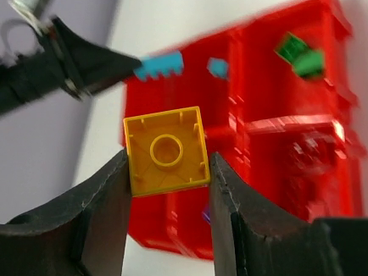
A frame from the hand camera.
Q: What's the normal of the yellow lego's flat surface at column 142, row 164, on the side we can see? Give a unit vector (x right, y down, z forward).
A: [0.06, -0.28, -0.96]
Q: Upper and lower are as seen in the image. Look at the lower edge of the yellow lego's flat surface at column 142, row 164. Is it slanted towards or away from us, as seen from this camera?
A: Towards us.
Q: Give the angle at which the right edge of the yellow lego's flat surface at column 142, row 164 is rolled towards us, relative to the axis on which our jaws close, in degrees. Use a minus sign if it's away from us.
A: -4
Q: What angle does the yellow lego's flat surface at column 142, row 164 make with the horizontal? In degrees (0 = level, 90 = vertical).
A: 48°.
